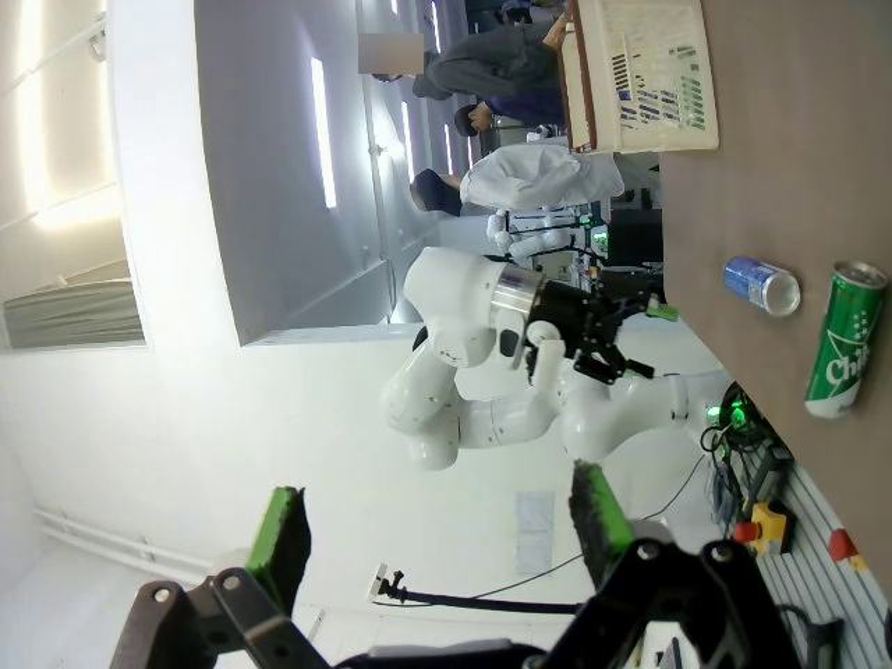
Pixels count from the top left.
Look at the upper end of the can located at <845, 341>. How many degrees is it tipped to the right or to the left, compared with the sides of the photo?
13 degrees right

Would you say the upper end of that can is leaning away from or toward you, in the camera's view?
toward

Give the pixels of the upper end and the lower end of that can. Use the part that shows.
<860, 262> and <825, 419>

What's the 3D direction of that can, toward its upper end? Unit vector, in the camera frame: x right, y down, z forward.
[-0.09, -0.91, -0.40]

